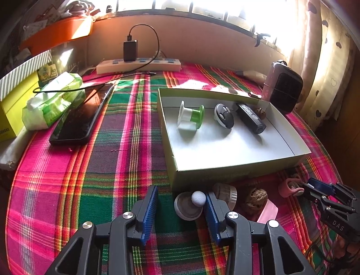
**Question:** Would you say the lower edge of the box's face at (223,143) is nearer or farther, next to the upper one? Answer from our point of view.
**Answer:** Nearer

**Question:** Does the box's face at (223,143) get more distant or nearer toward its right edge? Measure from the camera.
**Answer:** More distant

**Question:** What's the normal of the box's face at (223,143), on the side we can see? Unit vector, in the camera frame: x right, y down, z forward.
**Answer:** x=0.15, y=-0.70, z=-0.70

